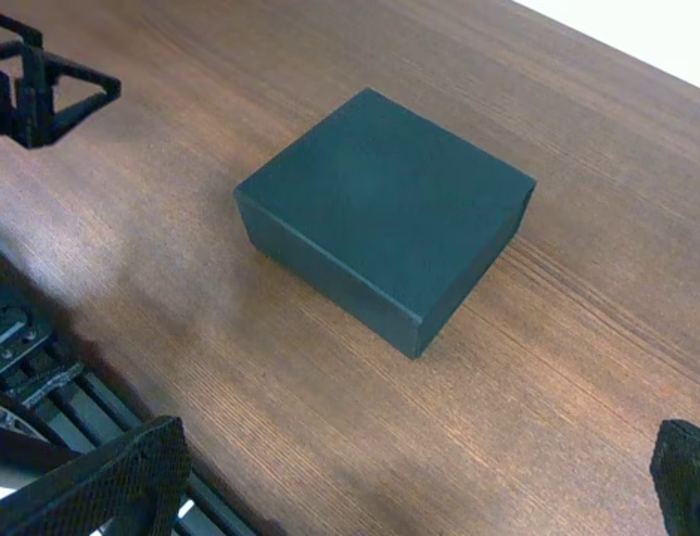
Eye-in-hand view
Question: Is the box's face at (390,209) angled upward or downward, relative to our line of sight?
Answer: Up.

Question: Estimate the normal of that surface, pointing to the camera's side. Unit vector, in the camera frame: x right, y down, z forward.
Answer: (-0.06, -0.51, -0.86)

